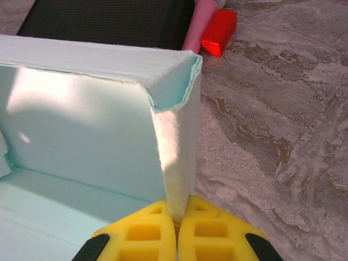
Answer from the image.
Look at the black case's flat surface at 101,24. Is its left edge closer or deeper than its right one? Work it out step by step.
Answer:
Normal (right, down, forward): x=-0.27, y=-0.31, z=-0.91
Result: Deeper.
